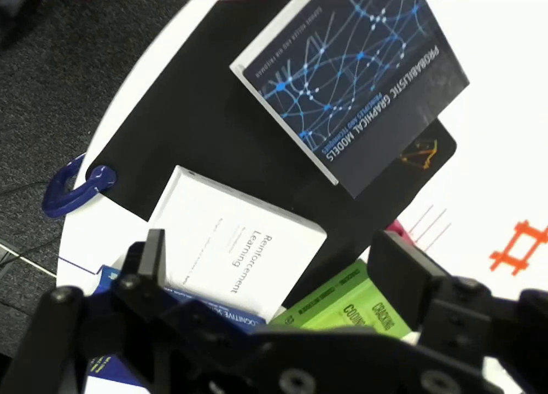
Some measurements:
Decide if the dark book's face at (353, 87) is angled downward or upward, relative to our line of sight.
Down.

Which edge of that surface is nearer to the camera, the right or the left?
Left.

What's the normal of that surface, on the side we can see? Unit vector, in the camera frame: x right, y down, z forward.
[0.43, 0.35, -0.83]

